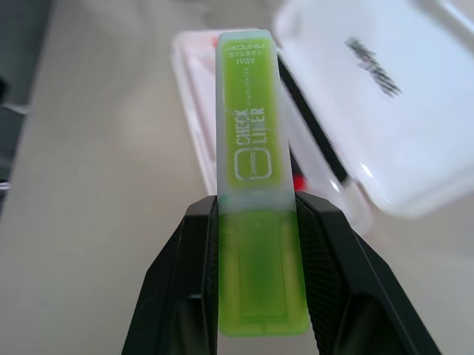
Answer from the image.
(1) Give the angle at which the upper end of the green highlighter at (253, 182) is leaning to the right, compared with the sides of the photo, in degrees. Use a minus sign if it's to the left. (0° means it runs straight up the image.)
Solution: -4
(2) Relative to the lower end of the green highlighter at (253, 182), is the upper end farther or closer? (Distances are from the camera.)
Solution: Farther
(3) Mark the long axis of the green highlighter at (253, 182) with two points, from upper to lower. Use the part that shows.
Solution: (242, 31) and (264, 335)
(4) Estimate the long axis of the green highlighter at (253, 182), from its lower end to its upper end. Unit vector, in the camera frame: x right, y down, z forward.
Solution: [-0.05, -0.93, 0.36]
